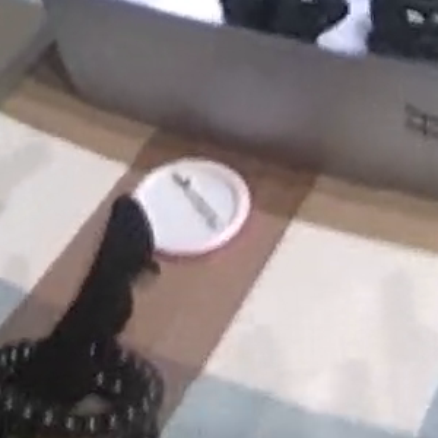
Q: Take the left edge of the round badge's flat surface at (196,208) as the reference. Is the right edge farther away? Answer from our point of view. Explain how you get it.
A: Normal (right, down, forward): x=-0.20, y=-0.56, z=-0.80
Result: No
